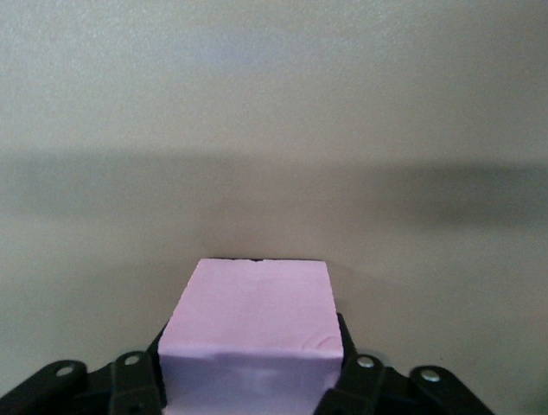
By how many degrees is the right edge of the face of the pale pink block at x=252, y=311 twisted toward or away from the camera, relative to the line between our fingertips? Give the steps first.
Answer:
Normal (right, down, forward): (0.02, -0.92, -0.39)
Line between the fingertips: (1.00, -0.02, -0.02)
Result: Away by 2 degrees.
